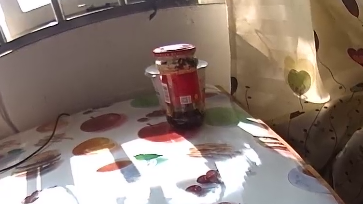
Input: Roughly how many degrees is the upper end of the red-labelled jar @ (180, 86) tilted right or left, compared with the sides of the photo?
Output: 11 deg left
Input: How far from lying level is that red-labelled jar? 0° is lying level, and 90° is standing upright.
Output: 89 deg
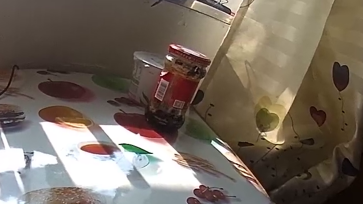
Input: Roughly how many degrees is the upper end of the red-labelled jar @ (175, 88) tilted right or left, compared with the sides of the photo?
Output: 21 deg right
